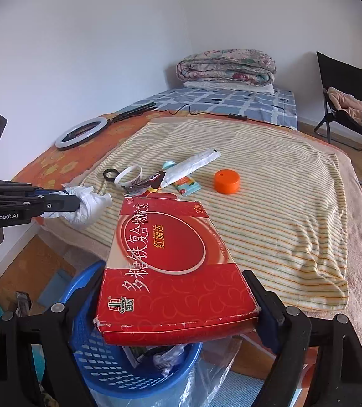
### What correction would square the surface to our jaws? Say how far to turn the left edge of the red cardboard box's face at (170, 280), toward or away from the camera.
turn it away from the camera by 3°

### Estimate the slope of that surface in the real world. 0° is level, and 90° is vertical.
21°

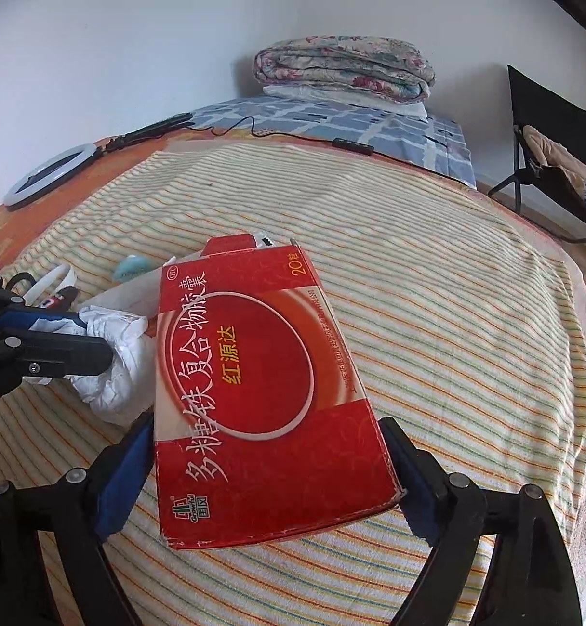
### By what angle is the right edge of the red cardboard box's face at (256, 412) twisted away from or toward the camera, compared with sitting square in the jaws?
toward by 3°

